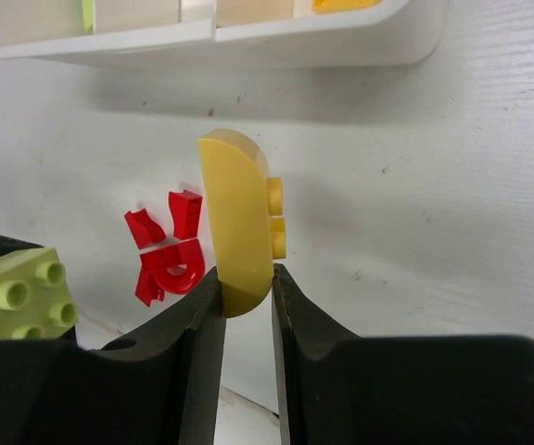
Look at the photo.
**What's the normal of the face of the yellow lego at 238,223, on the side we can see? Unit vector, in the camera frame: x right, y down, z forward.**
x=-0.04, y=0.35, z=-0.94

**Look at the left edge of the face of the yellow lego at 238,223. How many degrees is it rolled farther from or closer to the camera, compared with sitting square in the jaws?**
Farther from the camera by 3 deg.

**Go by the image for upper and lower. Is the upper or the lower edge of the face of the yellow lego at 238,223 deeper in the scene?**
The lower edge.

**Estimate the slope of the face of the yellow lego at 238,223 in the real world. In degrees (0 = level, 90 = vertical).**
33 deg.

